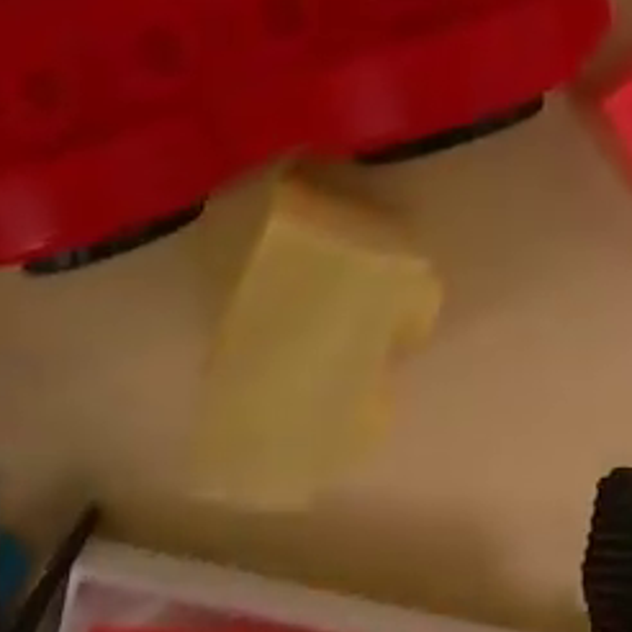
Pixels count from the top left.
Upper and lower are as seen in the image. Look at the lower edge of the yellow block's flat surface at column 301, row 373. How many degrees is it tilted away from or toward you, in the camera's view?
26 degrees away from me
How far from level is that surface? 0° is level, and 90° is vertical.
7 degrees
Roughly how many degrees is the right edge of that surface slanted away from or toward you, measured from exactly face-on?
1 degree toward me
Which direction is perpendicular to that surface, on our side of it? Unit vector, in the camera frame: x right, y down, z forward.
x=0.00, y=0.38, z=-0.92
